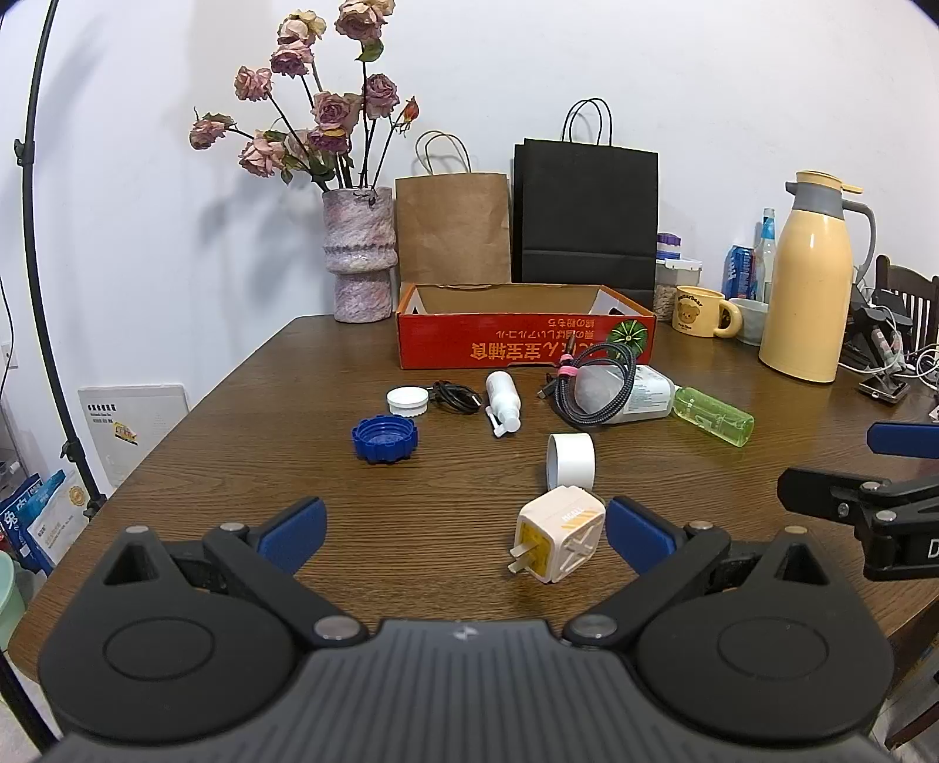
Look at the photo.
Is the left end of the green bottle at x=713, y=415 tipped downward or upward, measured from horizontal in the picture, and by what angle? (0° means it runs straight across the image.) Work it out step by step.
Ends: left x=674, y=396; right x=751, y=434
Result: Up by 26°

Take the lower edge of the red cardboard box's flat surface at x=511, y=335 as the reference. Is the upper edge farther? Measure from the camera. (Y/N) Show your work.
Normal (right, down, forward): (0.04, 0.42, -0.90)
Result: N

